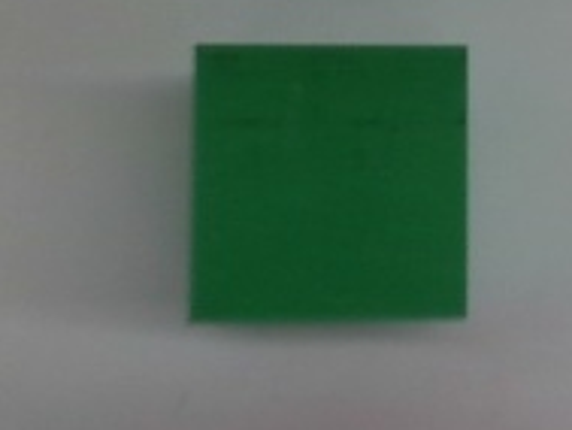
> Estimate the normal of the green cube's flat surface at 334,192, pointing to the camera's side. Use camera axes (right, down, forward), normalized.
[-0.02, 0.12, -0.99]
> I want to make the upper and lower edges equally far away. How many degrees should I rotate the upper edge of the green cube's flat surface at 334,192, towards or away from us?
Turn it away from us by 6°
